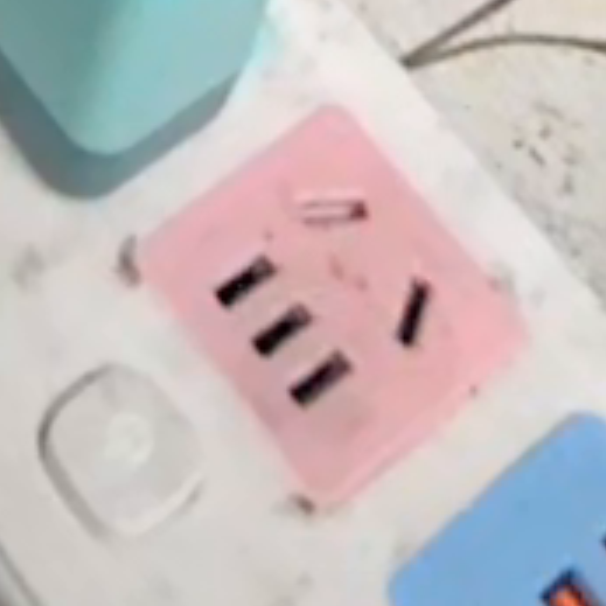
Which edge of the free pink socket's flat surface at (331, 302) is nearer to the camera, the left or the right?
left
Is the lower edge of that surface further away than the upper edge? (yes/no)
no
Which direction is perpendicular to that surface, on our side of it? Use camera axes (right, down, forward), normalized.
(0.25, -0.43, -0.87)
